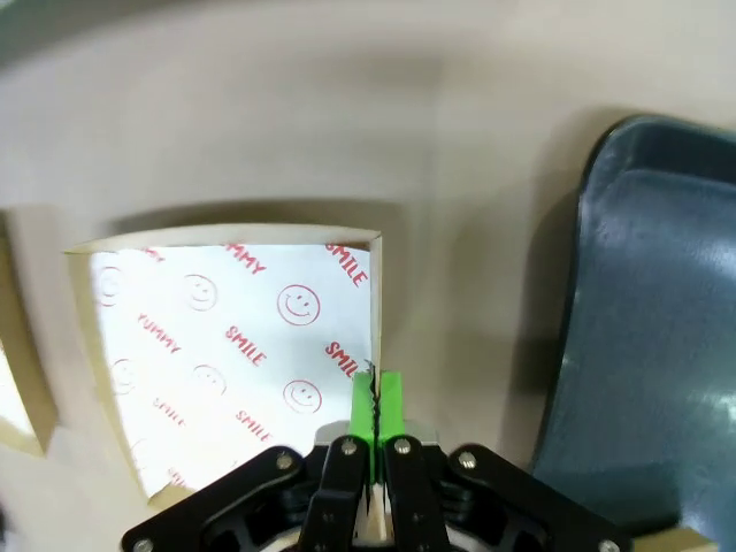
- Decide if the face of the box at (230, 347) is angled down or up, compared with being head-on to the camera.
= Down.
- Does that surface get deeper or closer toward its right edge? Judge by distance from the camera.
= Closer.
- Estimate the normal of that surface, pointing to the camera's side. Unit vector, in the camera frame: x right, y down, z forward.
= (-0.11, 0.27, -0.96)
